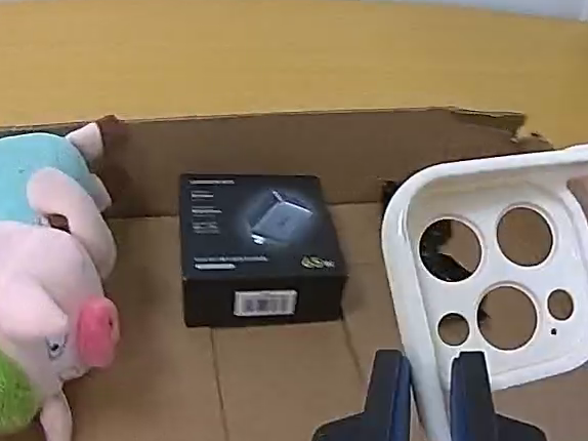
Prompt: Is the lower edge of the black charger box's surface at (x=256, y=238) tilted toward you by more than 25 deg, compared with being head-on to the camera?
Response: yes

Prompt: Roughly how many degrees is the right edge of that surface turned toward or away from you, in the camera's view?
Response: 8 deg away from me

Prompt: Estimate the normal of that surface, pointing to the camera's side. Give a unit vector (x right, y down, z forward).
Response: [0.14, -0.74, -0.66]

